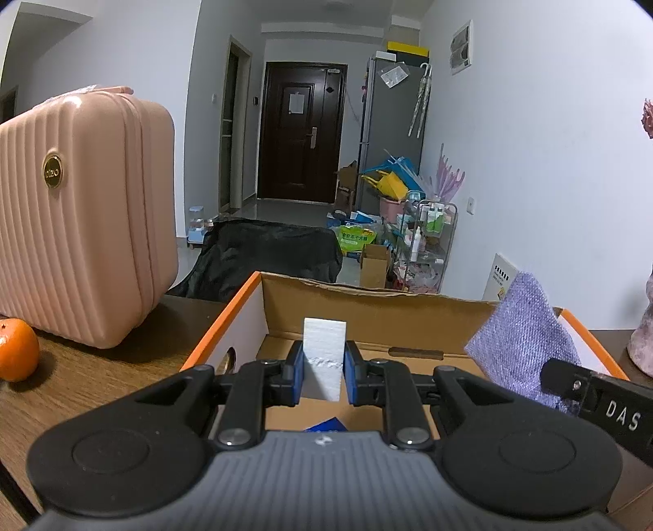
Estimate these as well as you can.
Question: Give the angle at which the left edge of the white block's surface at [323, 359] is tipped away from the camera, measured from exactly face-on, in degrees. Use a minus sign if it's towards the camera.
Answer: 7

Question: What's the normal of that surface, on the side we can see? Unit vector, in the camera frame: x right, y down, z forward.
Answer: x=-0.10, y=-0.11, z=-0.99

